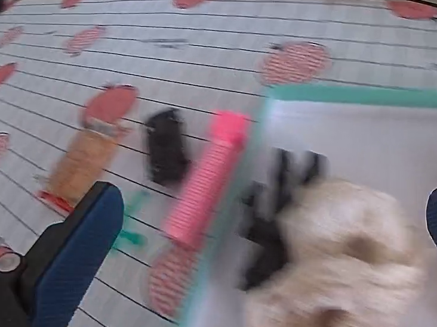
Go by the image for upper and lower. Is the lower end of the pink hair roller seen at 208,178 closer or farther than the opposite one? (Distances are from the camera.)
closer
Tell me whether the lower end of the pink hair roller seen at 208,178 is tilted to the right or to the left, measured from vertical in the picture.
to the left
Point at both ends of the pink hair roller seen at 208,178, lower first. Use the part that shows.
176,243 and 239,113
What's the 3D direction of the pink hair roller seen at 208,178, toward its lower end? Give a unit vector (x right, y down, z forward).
(-0.40, 0.83, -0.38)
